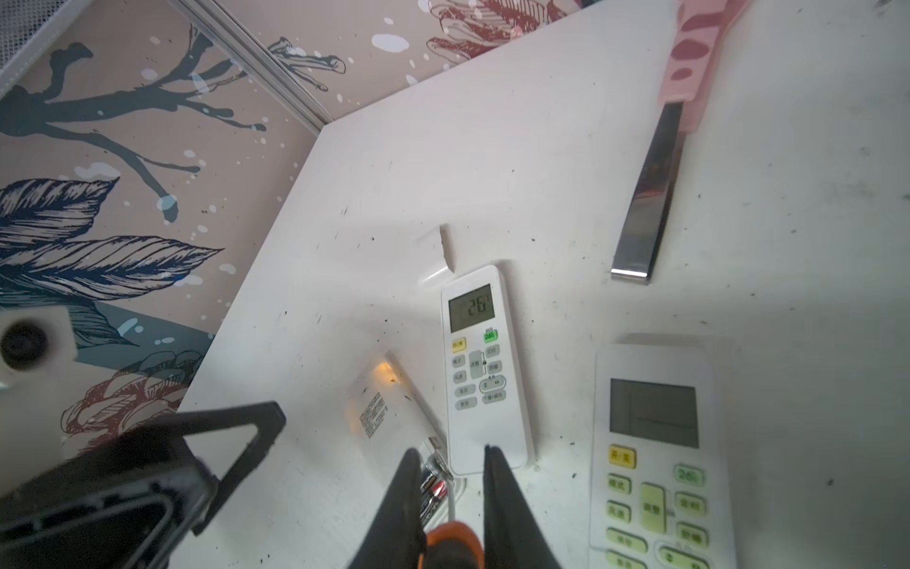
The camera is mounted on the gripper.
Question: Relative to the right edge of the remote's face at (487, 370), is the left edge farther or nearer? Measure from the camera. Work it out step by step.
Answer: Normal (right, down, forward): (-0.56, -0.41, -0.72)
Result: Farther.

